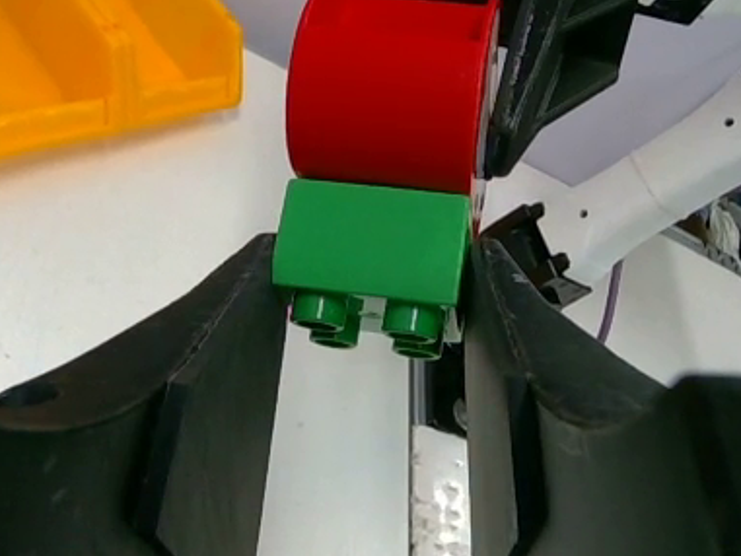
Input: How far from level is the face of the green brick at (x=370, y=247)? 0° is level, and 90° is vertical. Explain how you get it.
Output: Normal (right, down, forward): [-0.12, -0.07, -0.99]
Up: [0.53, -0.50, -0.68]
Result: 49°
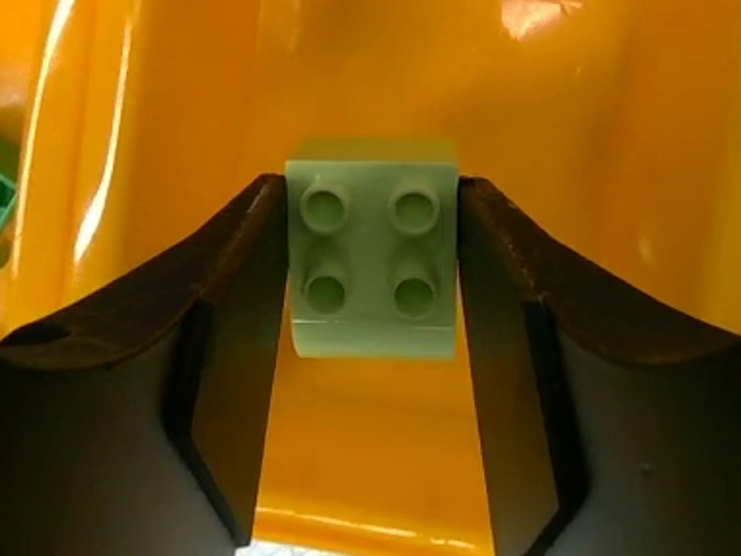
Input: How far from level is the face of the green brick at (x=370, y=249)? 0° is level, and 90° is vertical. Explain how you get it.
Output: Normal (right, down, forward): [-0.08, 0.40, -0.91]
Up: [-0.09, 0.28, -0.96]
Result: 7°
